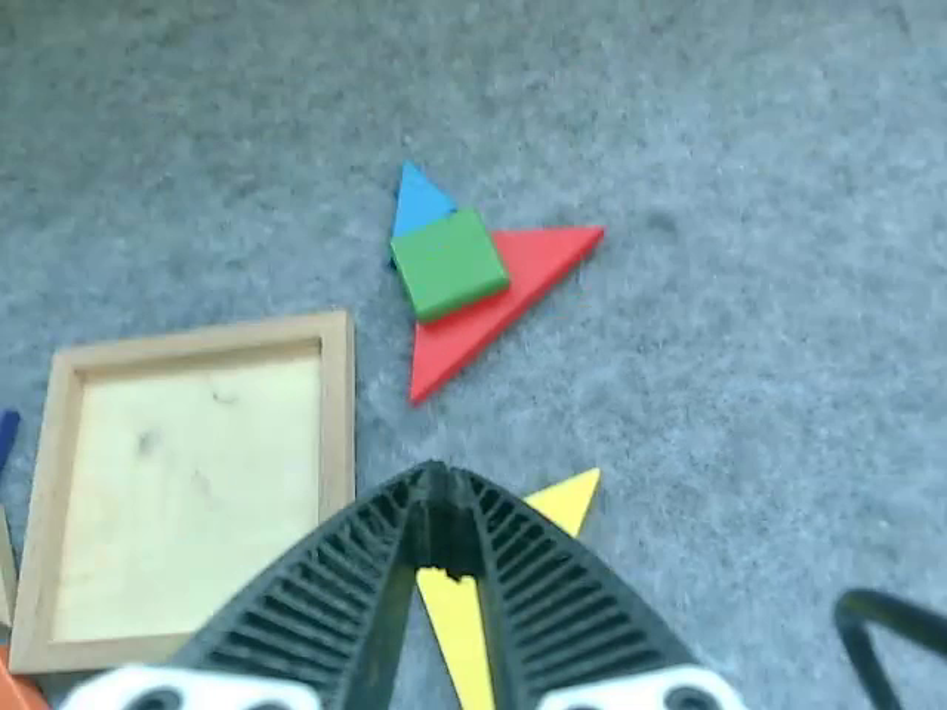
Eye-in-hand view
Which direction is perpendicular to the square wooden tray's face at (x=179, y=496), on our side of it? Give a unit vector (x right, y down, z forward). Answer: [-0.20, -0.31, -0.93]
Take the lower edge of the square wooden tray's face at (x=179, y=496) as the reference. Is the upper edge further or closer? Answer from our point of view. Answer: further
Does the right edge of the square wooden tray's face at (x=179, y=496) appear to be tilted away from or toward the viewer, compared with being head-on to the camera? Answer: toward the viewer
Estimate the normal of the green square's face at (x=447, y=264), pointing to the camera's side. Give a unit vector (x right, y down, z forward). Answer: [-0.21, -0.36, -0.91]
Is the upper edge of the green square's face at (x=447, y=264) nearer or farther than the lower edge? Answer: farther
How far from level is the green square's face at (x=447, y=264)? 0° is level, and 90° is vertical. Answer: 1°
